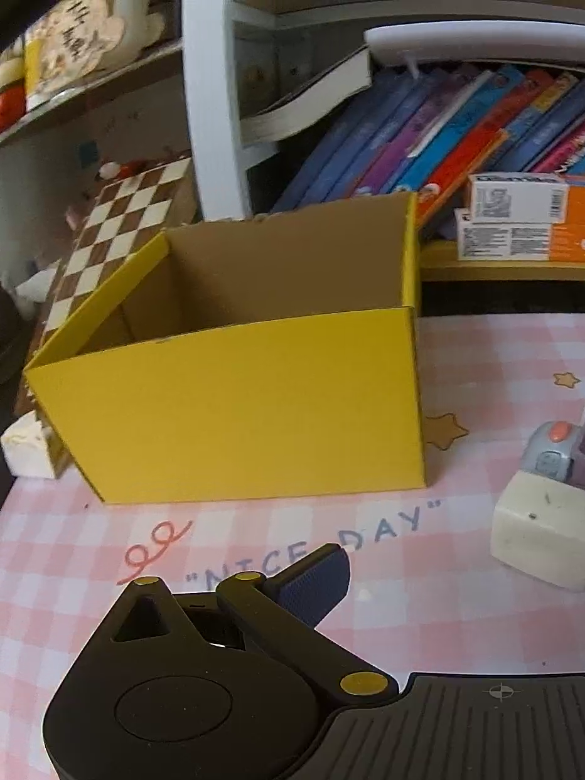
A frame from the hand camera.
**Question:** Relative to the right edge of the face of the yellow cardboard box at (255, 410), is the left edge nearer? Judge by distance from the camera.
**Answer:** No

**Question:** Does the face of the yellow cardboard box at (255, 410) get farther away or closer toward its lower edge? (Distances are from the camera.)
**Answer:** Farther away

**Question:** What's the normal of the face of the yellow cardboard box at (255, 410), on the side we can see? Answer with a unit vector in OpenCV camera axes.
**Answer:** x=-0.18, y=0.62, z=-0.77

